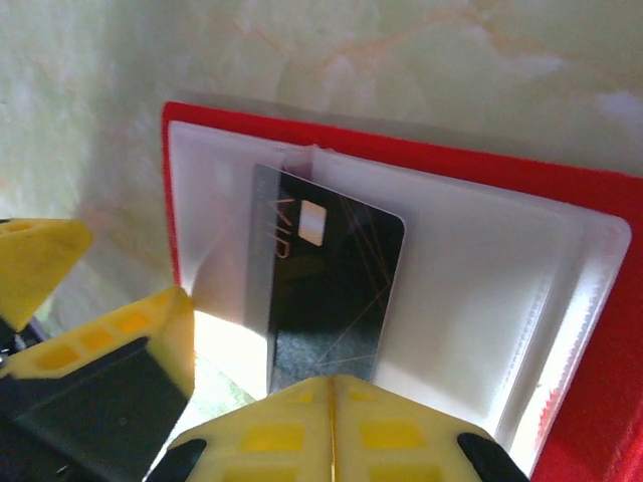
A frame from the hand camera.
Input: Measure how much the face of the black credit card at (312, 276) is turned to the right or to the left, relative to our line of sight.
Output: 41° left
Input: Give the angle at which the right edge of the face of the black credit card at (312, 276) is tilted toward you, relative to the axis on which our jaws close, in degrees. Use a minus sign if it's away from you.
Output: 37
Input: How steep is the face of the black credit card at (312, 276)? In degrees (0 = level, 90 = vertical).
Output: 1°
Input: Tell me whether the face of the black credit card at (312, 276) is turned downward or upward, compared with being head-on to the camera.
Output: down
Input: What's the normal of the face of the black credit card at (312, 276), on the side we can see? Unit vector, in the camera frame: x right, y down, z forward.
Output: [-0.61, 0.23, -0.76]
